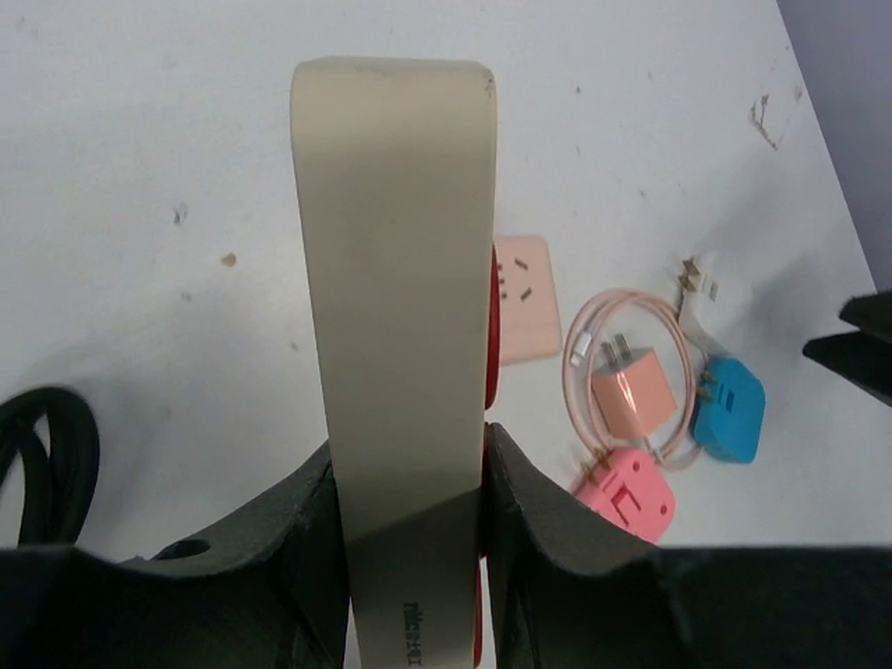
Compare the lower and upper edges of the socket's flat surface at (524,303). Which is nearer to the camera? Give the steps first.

Normal (right, down, forward): (0.50, -0.11, -0.86)
Result: Lower

